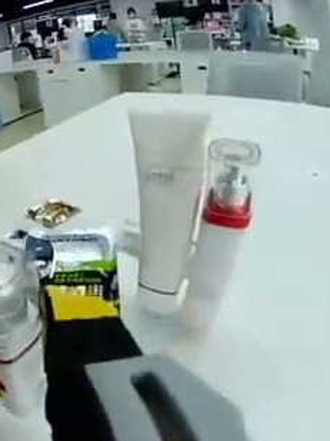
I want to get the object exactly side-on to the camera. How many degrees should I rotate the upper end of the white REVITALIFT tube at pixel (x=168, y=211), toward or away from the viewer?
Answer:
turn it 32° away from the viewer
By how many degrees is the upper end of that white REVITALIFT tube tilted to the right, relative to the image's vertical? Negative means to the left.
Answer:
3
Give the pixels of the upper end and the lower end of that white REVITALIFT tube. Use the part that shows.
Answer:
(x=167, y=108) and (x=155, y=312)
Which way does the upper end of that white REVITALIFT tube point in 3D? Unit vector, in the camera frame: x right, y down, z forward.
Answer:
(0.04, -0.86, -0.50)
